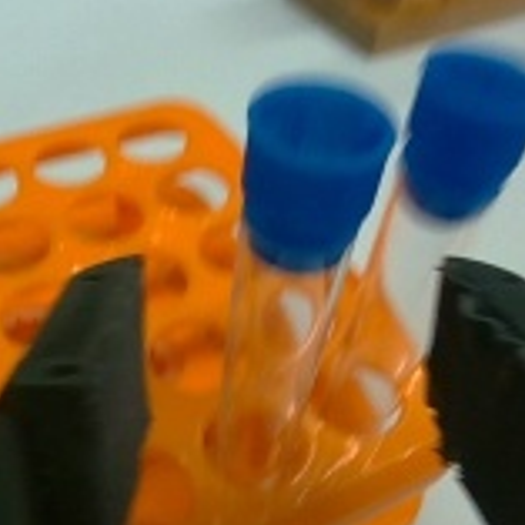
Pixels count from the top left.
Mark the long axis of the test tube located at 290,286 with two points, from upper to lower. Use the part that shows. 336,84 and 245,485
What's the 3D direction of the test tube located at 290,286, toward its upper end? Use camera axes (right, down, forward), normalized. (0.12, -0.68, -0.72)
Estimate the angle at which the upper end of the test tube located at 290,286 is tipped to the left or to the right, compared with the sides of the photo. 13° right
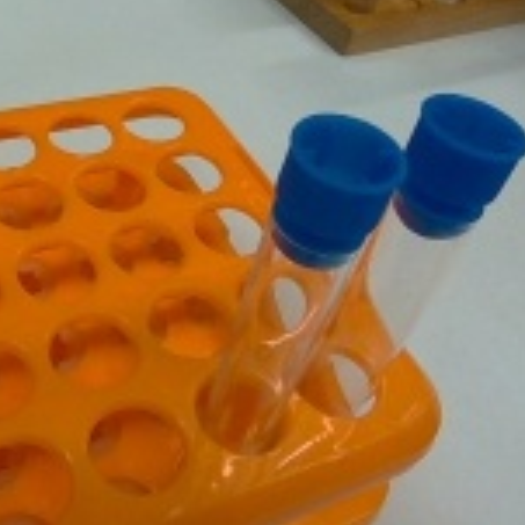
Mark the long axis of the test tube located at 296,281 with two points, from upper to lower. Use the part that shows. 361,122 and 226,447
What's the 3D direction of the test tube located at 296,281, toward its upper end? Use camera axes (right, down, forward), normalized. (0.24, -0.64, -0.73)
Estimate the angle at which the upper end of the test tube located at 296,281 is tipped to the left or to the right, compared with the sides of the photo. 23° right
